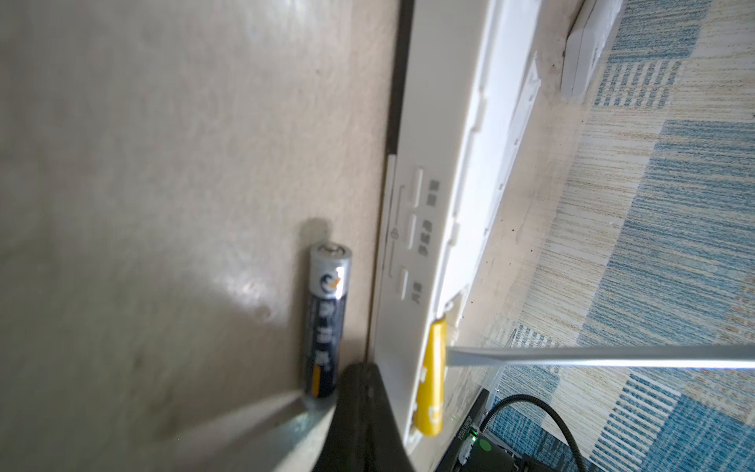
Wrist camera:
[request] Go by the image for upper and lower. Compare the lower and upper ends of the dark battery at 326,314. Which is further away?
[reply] Lower
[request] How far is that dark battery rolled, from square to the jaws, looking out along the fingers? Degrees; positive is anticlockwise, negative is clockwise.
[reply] -8
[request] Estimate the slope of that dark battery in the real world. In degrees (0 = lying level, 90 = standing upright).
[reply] 1°
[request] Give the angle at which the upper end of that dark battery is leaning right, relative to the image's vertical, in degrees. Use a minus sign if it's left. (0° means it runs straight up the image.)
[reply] 6
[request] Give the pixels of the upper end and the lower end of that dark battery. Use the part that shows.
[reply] 333,242 and 317,398
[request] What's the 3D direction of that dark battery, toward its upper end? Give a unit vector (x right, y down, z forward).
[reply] (0.15, -0.94, -0.30)
